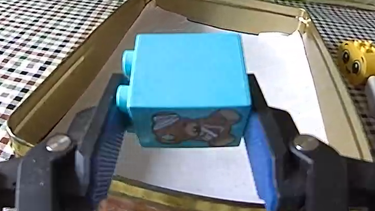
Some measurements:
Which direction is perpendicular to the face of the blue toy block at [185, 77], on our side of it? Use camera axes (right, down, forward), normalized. [-0.01, -0.50, -0.86]
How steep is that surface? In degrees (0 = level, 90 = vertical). 23°
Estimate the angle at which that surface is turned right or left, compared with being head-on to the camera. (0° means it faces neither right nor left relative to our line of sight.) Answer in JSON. {"direction": "left", "degrees": 1}
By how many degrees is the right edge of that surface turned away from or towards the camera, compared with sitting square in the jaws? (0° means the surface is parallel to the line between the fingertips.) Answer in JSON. {"direction": "towards", "degrees": 2}
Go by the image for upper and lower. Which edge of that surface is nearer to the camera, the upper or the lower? Lower
